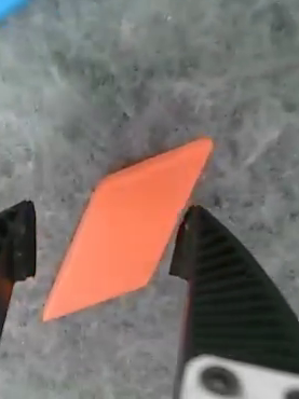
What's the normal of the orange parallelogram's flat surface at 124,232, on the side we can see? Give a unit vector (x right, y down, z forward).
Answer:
(0.17, 0.38, -0.91)
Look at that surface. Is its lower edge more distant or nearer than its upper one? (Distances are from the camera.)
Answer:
More distant
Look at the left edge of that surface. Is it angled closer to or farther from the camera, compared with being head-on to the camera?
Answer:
Closer to the camera
